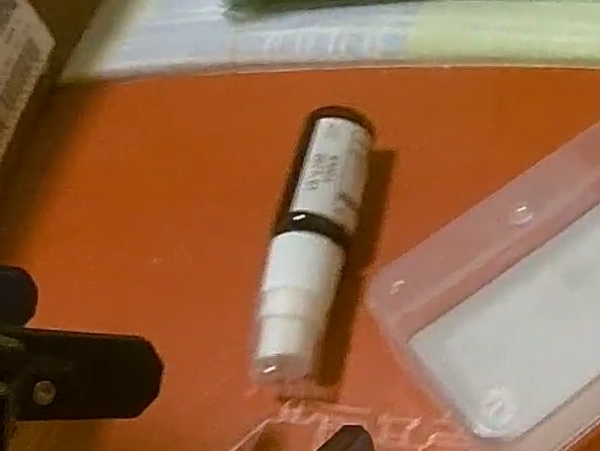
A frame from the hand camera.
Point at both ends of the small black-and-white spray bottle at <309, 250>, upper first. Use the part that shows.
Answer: <347, 110> and <276, 392>
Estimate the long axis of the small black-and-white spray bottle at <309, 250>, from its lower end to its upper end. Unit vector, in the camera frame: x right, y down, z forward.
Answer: (0.23, -0.86, 0.45)
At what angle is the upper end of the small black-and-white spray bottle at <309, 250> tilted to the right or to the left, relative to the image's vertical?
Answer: Right by 14 deg.
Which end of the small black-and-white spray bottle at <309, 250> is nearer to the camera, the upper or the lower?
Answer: Lower.
